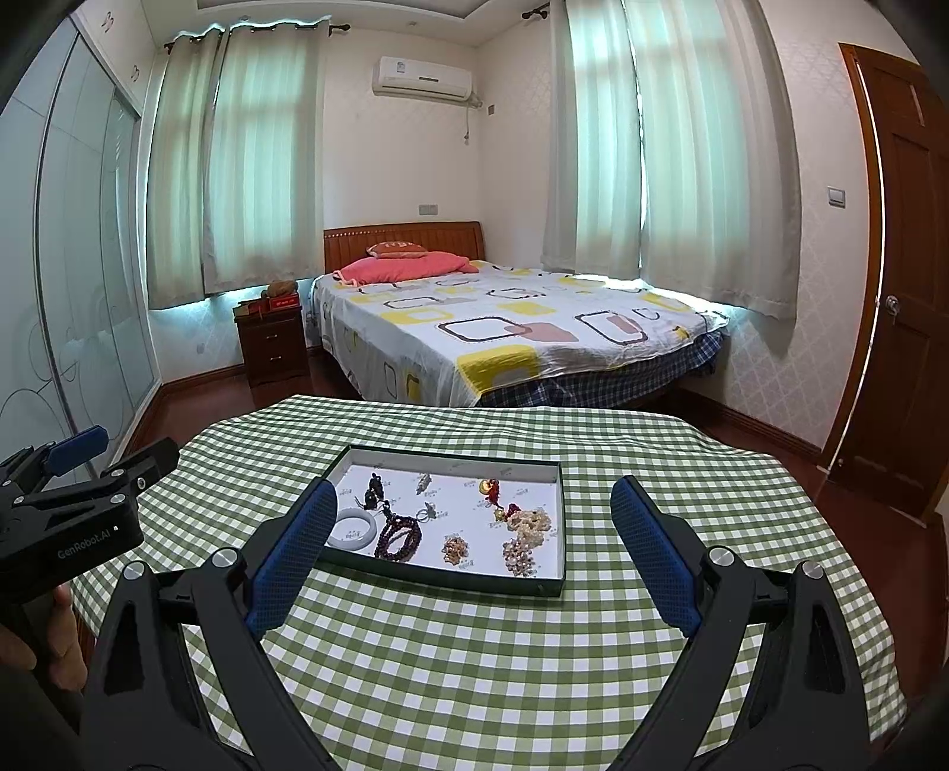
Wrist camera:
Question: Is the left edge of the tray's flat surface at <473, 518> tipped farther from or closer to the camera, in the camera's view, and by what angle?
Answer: 2 deg farther

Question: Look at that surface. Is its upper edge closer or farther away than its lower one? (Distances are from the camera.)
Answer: farther away

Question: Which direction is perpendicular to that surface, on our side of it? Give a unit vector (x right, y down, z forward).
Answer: (-0.02, -0.91, -0.41)

